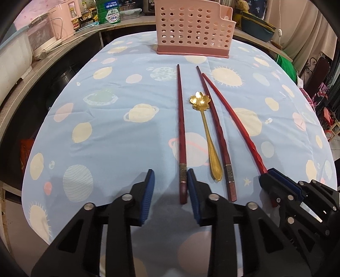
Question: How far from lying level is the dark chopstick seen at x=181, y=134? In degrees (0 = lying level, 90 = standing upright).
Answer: 0 degrees

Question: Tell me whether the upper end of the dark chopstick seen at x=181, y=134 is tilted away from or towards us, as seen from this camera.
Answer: away from us

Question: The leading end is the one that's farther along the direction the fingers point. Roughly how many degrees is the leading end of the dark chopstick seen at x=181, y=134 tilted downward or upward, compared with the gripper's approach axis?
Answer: upward by 44 degrees

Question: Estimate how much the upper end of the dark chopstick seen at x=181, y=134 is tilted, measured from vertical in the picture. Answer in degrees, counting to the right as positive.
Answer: -2

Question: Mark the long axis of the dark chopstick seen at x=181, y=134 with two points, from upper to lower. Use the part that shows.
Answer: x=177, y=64 and x=183, y=204

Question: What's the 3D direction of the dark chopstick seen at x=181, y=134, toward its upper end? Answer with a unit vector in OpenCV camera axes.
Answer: [0.01, -0.86, 0.50]

